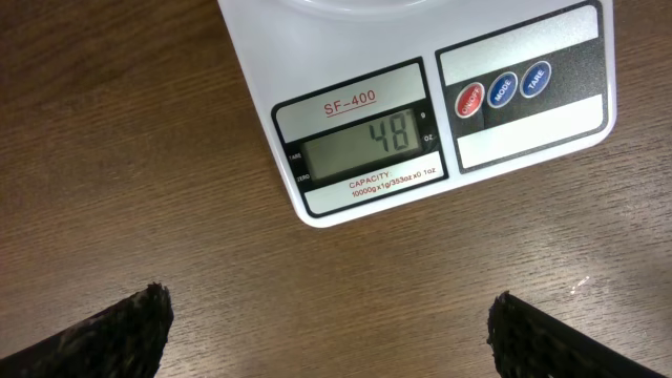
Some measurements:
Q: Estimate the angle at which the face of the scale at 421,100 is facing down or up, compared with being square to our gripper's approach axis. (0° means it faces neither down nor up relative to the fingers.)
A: Up by 8°
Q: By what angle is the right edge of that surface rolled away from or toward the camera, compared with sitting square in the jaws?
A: Away by 1°
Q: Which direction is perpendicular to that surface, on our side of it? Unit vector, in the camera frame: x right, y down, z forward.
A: [0.01, 0.31, -0.95]
